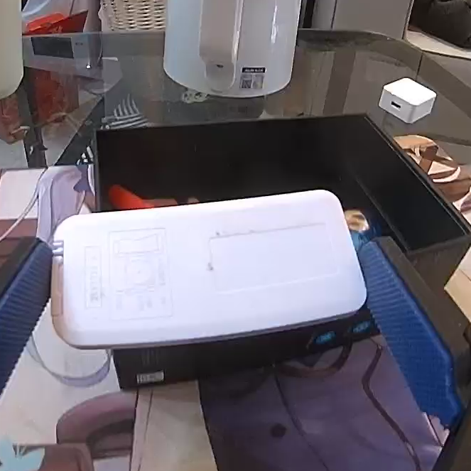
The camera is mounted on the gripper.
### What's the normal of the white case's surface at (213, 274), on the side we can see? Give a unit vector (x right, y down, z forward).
[0.07, -0.39, -0.92]

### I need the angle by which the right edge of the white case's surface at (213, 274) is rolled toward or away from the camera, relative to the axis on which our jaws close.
0°.

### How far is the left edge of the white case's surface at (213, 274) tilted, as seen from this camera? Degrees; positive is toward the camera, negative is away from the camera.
2

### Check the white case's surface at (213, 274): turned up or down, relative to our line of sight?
Up.

